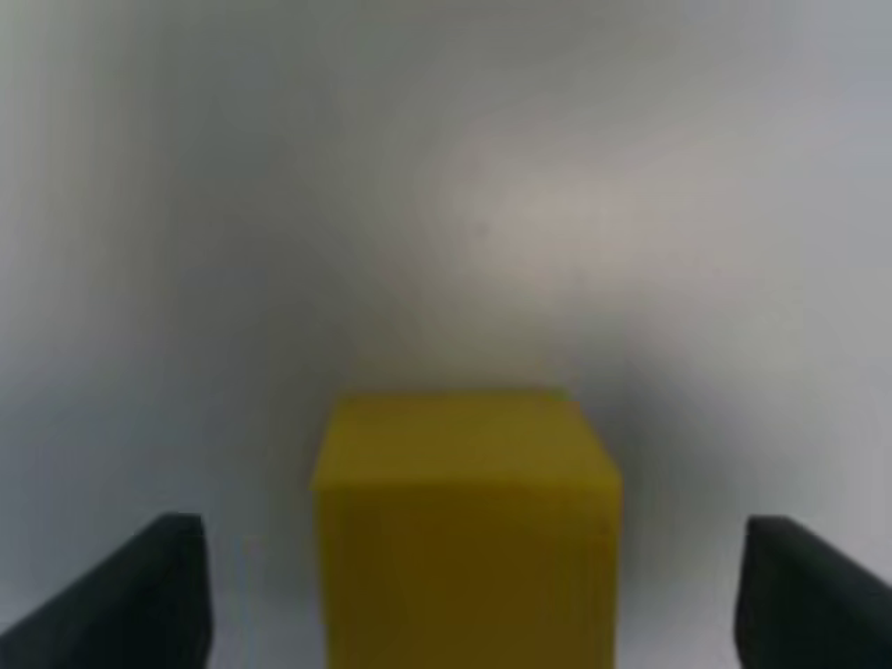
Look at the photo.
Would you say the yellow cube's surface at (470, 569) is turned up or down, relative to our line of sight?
Down
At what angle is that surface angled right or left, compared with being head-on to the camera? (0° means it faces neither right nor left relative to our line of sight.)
Right by 3 degrees
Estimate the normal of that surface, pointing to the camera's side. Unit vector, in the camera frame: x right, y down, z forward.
[0.02, 0.26, -0.97]
